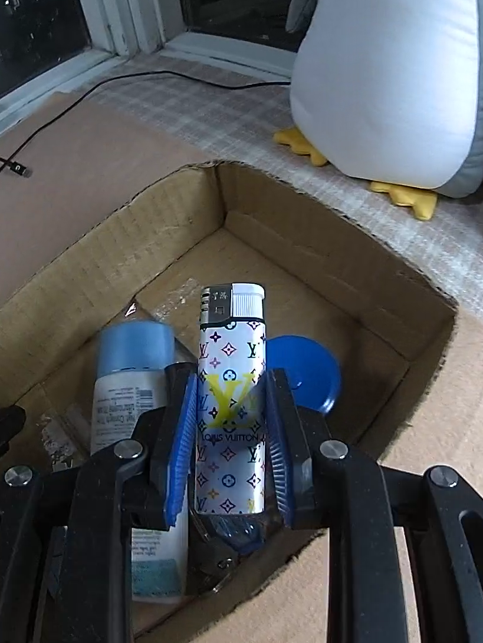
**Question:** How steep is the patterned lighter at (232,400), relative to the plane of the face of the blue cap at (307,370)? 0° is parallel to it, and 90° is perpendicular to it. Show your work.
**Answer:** Ends: lower (229,515); upper (235,283)
Axis, upper to lower (right, down, forward): x=-0.02, y=0.97, z=-0.25
Other normal: x=-0.04, y=-0.48, z=-0.88
Result: 14°

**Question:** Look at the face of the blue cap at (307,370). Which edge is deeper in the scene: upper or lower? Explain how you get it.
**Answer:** Normal (right, down, forward): x=-0.04, y=-0.48, z=-0.88
Result: upper

